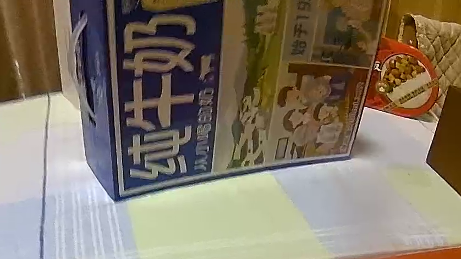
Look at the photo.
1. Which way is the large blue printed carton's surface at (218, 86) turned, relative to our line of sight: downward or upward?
Downward
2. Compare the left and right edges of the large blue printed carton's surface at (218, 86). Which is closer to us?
The left edge
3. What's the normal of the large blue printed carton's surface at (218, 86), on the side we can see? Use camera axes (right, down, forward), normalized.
[0.51, 0.40, -0.76]
